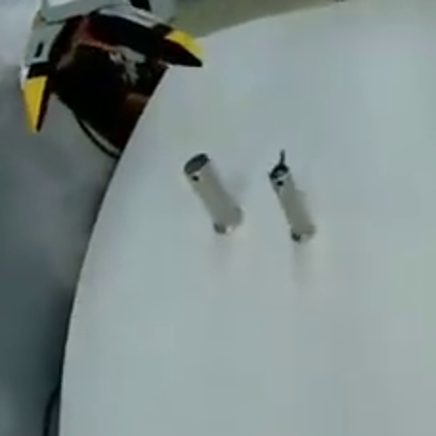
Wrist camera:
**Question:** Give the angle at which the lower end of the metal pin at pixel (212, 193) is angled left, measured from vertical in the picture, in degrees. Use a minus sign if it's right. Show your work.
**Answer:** Ends: lower (233, 227); upper (193, 158)
Result: -31

